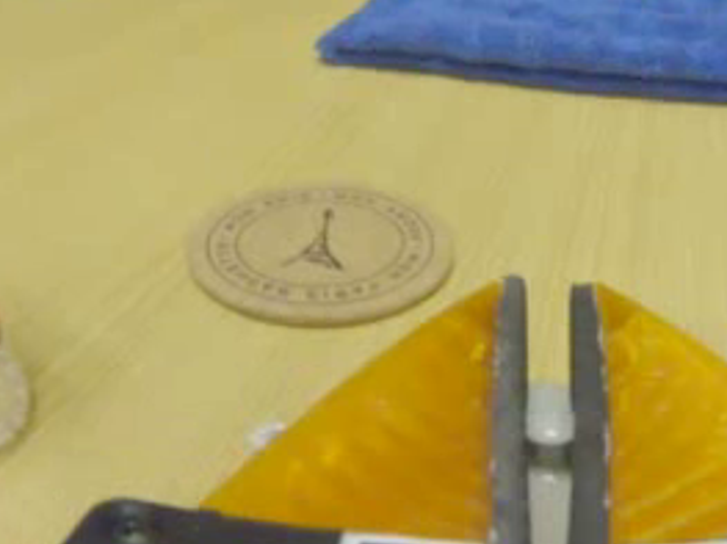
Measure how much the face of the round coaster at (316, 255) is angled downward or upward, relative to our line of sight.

up by 53 deg

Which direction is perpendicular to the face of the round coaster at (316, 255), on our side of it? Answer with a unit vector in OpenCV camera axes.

[-0.07, -0.78, -0.62]

